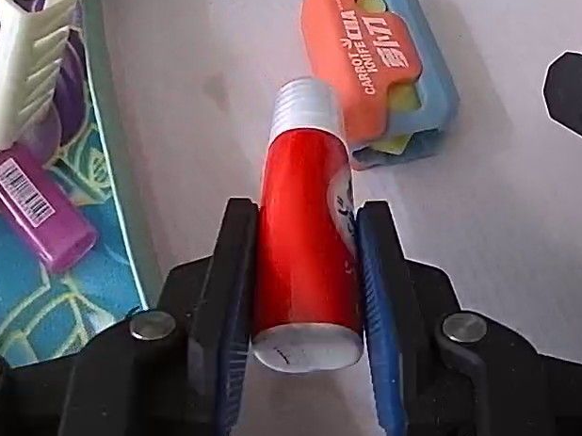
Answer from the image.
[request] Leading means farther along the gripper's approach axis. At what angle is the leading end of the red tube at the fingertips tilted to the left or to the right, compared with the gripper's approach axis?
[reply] 0°
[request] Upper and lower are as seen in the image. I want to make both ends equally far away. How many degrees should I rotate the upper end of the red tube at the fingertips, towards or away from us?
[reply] Turn it 37° towards us
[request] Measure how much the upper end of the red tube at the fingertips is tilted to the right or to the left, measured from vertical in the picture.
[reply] 1° to the left
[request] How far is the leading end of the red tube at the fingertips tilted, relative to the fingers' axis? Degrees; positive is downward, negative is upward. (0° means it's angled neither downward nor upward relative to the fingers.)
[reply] -24
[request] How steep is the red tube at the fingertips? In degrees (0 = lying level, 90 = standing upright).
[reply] 15°
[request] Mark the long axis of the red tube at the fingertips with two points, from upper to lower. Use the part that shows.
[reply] column 303, row 76 and column 306, row 373
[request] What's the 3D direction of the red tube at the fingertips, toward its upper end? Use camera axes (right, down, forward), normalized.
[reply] [0.01, -0.82, 0.58]
